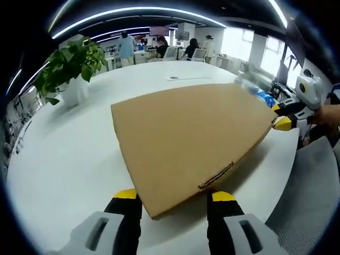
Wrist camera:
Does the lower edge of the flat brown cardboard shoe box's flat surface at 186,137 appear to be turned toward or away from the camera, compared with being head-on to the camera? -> toward
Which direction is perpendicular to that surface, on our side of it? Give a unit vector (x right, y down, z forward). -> (0.03, -0.72, -0.70)
